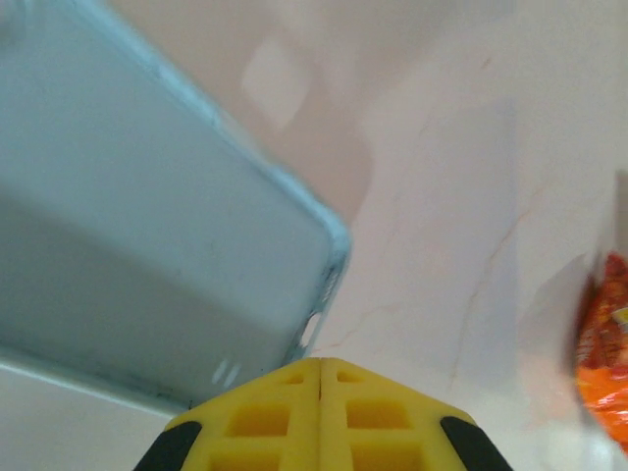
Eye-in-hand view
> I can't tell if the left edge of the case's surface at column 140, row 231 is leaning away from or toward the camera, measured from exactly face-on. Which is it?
Toward the camera.
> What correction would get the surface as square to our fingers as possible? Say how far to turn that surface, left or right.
Turn it left by 43 degrees.
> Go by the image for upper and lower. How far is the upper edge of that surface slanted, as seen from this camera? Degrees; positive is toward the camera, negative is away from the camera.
1
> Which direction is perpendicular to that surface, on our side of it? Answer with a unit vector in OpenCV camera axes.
x=0.64, y=0.03, z=-0.77
